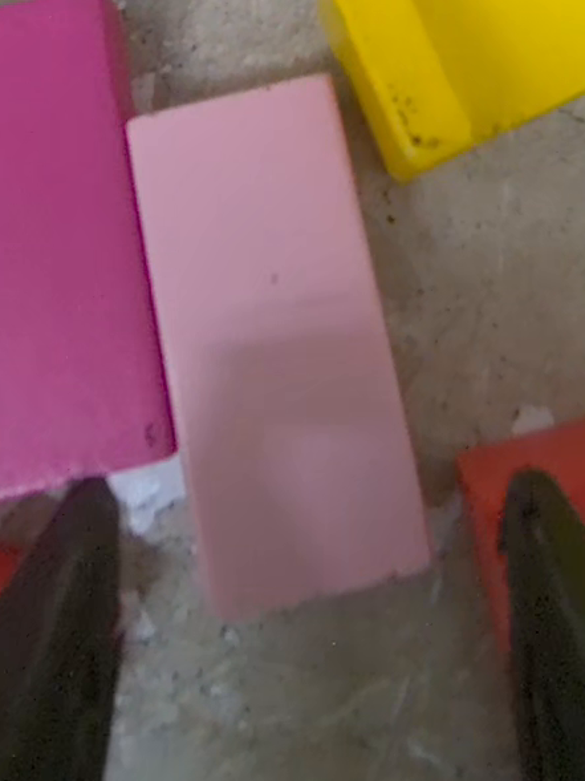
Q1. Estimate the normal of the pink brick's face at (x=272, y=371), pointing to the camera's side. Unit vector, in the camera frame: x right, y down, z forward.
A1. x=-0.04, y=0.14, z=-0.99

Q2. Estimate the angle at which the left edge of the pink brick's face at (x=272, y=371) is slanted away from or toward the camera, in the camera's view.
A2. 4° away

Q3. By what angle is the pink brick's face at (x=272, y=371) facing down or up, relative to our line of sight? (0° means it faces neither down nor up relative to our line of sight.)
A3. 7° down

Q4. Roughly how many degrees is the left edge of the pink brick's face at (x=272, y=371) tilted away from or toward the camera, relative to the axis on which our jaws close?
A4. 2° away

